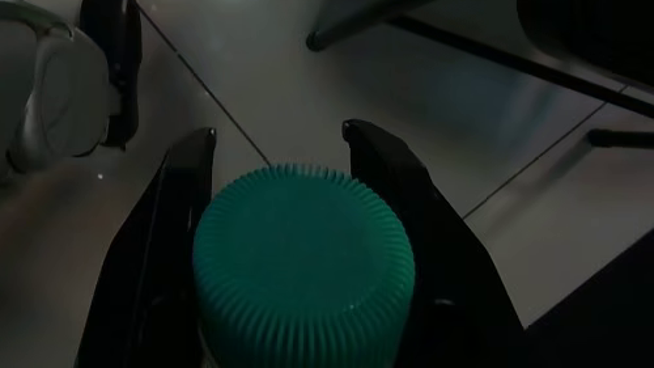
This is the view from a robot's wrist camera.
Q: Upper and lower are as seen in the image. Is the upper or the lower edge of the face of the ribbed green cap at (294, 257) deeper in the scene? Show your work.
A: Normal (right, down, forward): x=0.05, y=-0.62, z=-0.78
Result: The upper edge
